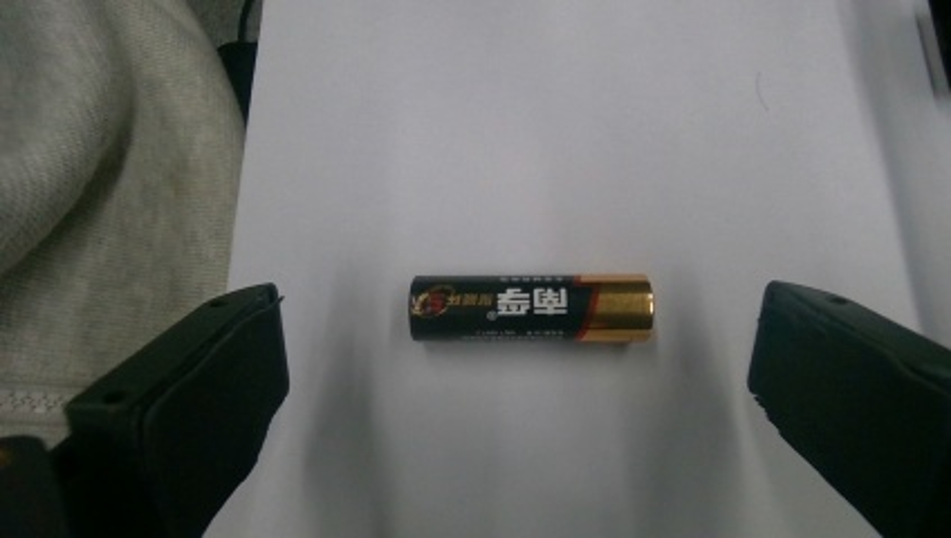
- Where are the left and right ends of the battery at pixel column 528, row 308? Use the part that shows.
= column 409, row 308 and column 653, row 308
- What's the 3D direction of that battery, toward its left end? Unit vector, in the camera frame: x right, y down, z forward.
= [-1.00, 0.00, 0.04]
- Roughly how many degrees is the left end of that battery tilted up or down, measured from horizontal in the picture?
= 0°
